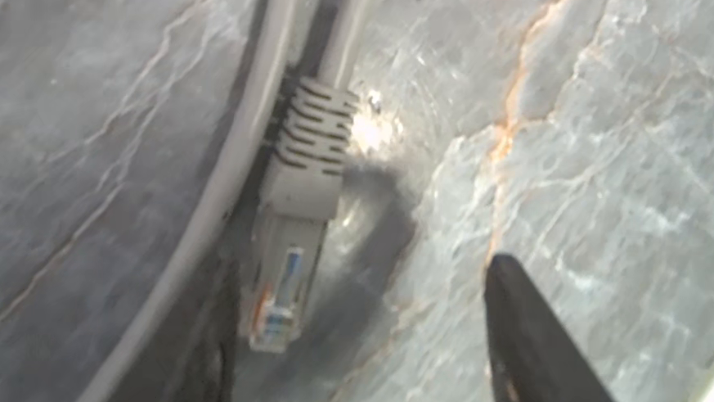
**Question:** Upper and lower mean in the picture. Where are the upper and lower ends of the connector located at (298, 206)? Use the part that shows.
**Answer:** (325, 82) and (266, 352)

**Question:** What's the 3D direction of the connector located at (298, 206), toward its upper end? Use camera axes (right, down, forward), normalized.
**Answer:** (0.23, -0.94, -0.25)

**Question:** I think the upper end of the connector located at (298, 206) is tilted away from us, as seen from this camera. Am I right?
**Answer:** no

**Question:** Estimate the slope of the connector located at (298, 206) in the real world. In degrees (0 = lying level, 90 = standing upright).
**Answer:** 0 degrees

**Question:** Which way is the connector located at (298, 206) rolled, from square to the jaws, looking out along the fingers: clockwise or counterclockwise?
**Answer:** CW

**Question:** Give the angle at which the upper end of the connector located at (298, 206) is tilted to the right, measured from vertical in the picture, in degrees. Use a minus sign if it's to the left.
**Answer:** 12

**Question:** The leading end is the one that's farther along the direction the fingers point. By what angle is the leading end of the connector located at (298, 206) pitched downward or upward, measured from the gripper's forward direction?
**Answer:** 58 degrees up

